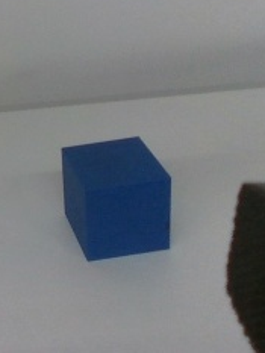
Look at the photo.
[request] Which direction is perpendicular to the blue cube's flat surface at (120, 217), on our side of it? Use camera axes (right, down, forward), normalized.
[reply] x=0.30, y=0.49, z=-0.82
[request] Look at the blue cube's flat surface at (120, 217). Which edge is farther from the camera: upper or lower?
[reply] the lower edge
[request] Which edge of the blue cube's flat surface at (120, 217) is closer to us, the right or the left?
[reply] the left edge
